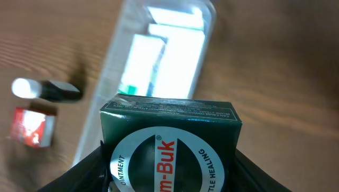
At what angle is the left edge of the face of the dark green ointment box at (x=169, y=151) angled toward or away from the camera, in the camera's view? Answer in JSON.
{"direction": "away", "degrees": 7}
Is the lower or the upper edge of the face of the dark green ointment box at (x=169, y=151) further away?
The lower edge.
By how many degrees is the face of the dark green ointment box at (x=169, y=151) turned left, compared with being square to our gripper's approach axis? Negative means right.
6
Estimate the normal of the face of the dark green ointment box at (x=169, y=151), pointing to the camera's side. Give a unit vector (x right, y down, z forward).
x=-0.09, y=0.27, z=-0.96
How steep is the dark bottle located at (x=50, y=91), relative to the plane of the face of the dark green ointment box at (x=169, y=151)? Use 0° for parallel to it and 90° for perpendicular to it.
63°.
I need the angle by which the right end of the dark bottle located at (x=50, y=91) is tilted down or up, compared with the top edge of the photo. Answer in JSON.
{"direction": "down", "degrees": 7}
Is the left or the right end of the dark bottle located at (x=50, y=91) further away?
The right end.
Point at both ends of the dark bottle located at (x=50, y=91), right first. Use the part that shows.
(x=82, y=94) and (x=11, y=86)
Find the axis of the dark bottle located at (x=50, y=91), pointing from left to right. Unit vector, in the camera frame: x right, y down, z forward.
x=0.38, y=0.09, z=0.92
